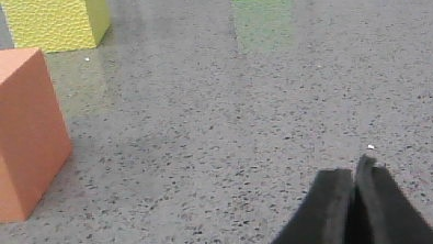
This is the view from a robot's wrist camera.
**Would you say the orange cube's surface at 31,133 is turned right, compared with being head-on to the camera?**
Yes

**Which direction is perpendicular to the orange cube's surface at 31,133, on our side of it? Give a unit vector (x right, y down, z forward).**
(0.98, -0.07, -0.18)

